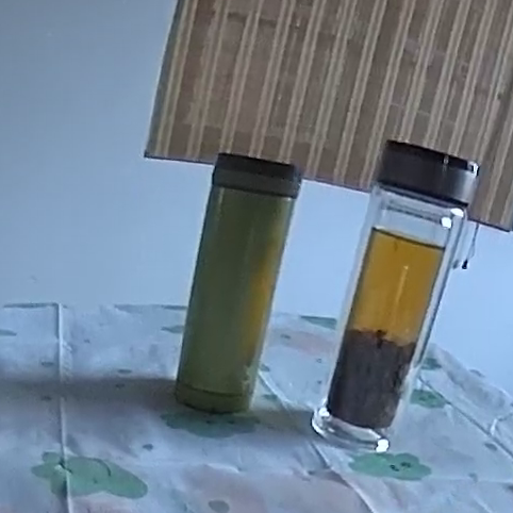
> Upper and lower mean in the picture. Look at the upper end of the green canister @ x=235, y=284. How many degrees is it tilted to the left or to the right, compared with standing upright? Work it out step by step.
Ends: upper x=263, y=158; lower x=210, y=411
Axis, lower to upper (right, down, forward): x=0.20, y=-0.97, z=-0.14
Up: x=0.20, y=-0.97, z=-0.16
Result: 0 deg.
